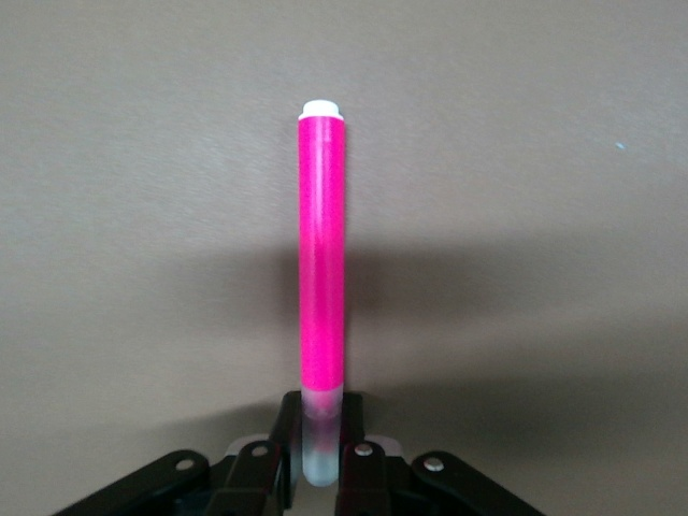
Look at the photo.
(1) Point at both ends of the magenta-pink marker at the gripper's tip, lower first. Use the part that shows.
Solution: (321, 485) and (322, 100)
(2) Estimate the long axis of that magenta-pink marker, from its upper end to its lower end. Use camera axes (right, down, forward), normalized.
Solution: [-0.01, 0.99, 0.16]
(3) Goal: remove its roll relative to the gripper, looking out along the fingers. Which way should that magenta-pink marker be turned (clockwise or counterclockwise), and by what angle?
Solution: Turn it counterclockwise by 2 degrees.
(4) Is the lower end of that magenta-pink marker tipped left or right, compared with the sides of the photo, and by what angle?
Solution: 0 degrees.
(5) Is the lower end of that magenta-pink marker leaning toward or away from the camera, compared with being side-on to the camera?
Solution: Away from the camera.
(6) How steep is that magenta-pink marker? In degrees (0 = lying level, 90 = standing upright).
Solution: 2 degrees.
